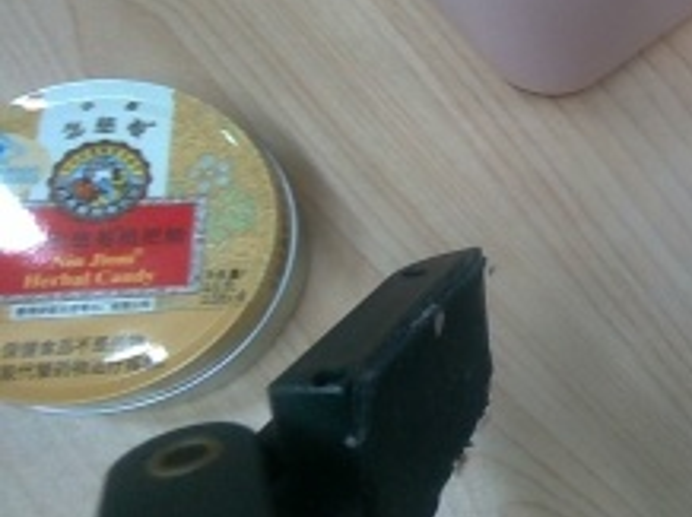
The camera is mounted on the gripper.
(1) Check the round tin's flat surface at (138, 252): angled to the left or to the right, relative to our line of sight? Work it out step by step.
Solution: Normal (right, down, forward): [-0.25, -0.28, -0.92]
Result: left
